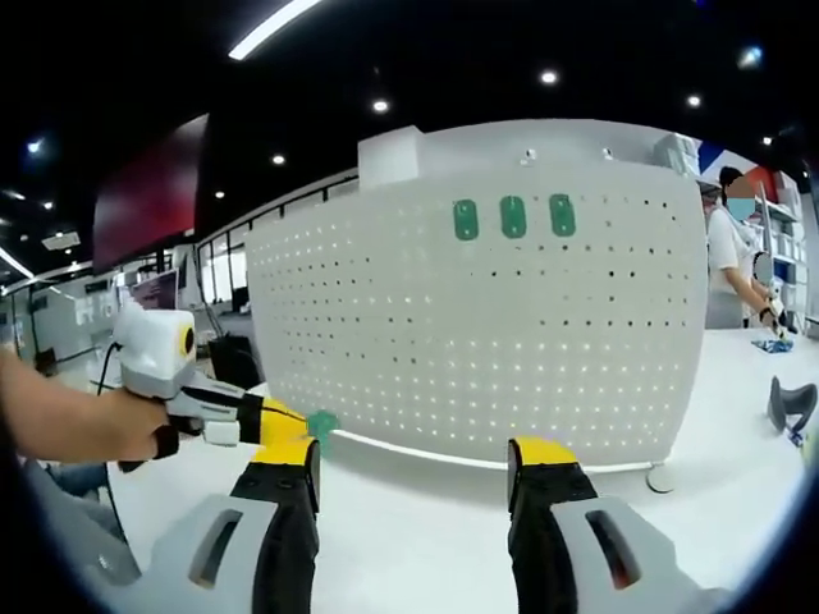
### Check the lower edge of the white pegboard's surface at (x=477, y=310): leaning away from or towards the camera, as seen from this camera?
away

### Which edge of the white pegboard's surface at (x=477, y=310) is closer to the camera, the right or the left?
right

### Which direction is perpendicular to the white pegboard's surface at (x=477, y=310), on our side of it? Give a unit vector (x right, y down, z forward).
(-0.42, 0.17, -0.89)

